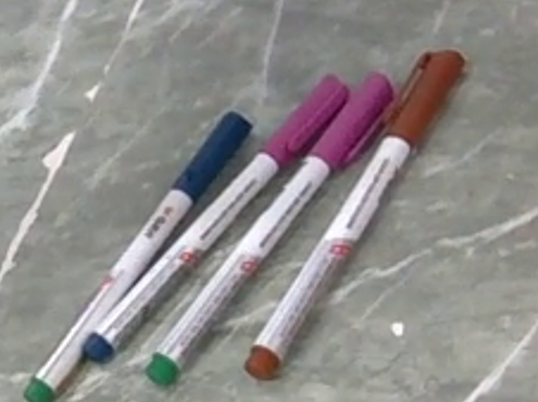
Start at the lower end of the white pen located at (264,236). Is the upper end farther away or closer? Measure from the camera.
Farther away.
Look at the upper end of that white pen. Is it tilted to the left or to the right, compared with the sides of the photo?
Right.
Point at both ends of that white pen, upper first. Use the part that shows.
(391,79) and (149,378)
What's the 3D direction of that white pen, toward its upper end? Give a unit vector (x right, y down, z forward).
[0.55, -0.71, 0.43]
